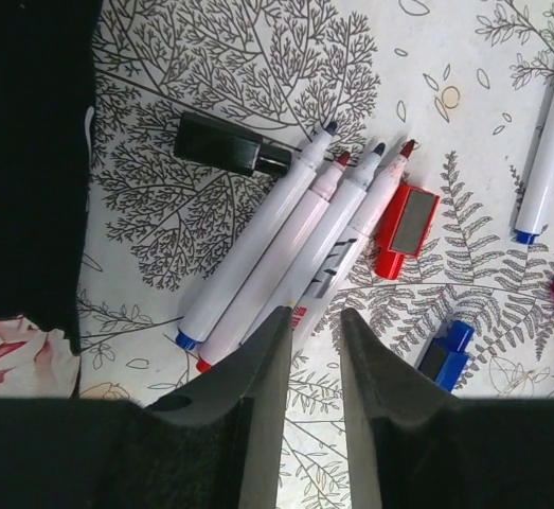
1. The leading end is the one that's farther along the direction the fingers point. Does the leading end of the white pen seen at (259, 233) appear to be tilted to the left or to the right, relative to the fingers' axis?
to the right
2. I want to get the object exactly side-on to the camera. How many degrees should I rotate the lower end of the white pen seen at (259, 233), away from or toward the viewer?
turn it 7° toward the viewer
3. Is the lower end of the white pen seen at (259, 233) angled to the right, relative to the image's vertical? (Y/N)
N
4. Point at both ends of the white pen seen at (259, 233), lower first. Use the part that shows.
(181, 347) and (335, 121)
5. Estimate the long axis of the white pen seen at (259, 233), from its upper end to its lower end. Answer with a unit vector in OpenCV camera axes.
[-0.56, 0.82, 0.12]
